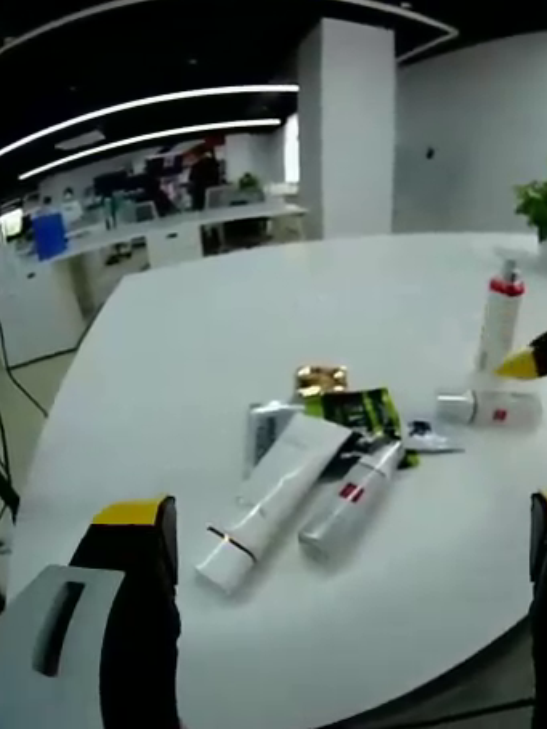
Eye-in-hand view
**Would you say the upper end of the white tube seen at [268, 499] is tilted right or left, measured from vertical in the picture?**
Right.

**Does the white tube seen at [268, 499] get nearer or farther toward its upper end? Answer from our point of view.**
Farther.

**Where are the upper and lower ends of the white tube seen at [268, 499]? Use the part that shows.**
[328, 415] and [208, 580]

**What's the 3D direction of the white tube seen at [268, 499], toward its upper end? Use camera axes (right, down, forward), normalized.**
x=0.53, y=-0.47, z=0.70

